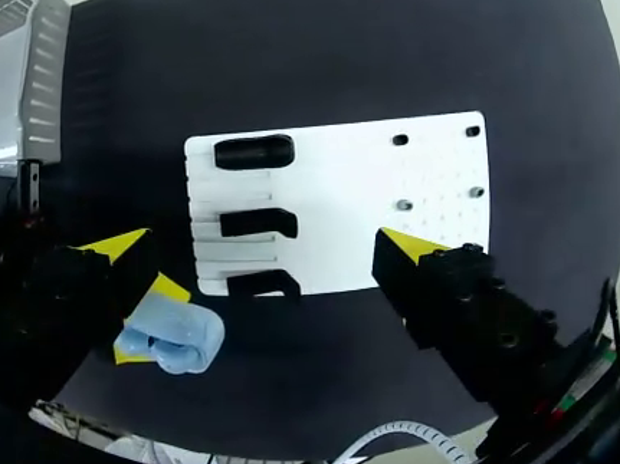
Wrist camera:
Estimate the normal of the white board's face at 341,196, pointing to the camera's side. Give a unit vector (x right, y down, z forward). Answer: x=0.03, y=0.23, z=-0.97
